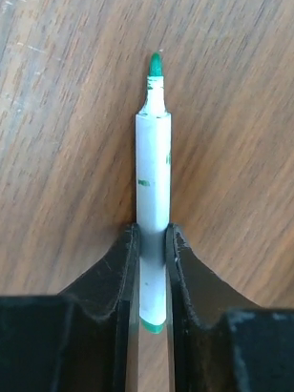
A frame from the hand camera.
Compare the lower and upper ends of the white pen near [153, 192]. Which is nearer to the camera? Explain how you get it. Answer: Ends: lower [153, 332]; upper [154, 53]
Axis, upper to lower (right, down, forward): (0.00, 0.95, 0.31)
Result: upper
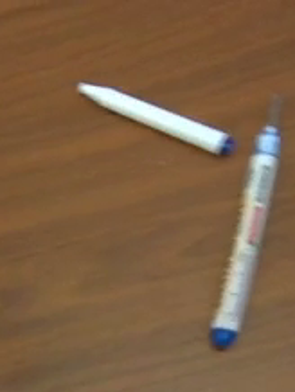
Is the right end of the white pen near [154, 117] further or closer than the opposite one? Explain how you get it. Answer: Ends: right [233, 149]; left [77, 86]
Axis, left to right (right, down, forward): (0.88, 0.42, -0.24)
Result: closer
